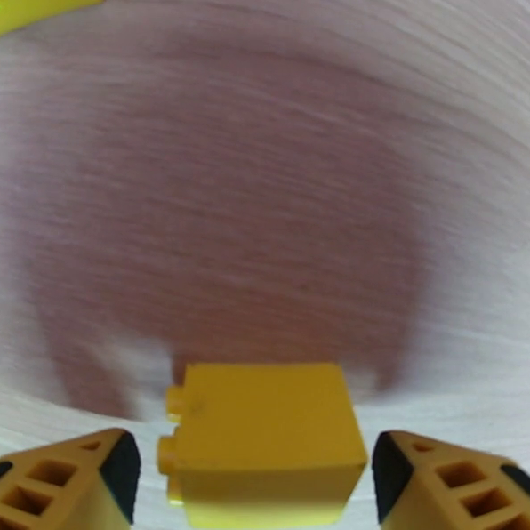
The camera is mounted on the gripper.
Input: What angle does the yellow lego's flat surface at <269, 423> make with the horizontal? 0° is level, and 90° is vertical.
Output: 89°
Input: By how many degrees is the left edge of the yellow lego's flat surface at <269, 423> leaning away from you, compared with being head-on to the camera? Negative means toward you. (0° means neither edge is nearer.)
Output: -5
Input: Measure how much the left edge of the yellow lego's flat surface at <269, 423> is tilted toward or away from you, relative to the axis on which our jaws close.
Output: 2° toward
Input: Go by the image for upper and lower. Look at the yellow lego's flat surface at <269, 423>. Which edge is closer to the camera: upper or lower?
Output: lower
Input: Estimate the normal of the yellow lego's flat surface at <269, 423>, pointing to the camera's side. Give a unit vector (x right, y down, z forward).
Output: [0.05, -0.90, -0.44]
